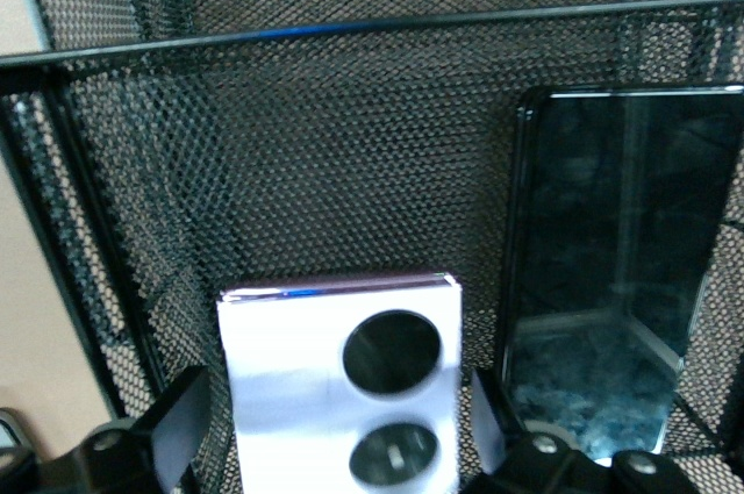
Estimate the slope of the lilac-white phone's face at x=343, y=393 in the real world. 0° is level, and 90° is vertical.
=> 5 degrees
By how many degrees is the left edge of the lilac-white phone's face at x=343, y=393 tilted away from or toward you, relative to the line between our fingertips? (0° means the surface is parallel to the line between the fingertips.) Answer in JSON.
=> {"direction": "toward", "degrees": 6}
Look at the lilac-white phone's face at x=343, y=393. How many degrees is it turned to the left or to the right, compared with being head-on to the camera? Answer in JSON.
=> {"direction": "right", "degrees": 4}
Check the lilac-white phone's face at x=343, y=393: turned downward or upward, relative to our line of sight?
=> Down
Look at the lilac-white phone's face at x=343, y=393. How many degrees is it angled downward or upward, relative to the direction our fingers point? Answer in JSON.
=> {"direction": "down", "degrees": 9}
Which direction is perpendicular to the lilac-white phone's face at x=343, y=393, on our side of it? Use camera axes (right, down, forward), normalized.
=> [0.11, 0.33, -0.94]
